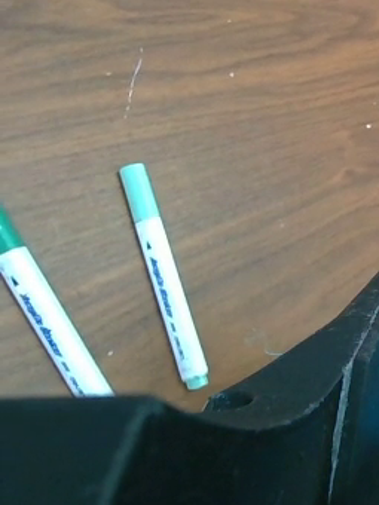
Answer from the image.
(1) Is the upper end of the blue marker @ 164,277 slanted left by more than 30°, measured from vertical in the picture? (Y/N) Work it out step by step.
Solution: Ends: upper 131,164; lower 198,388
Result: N
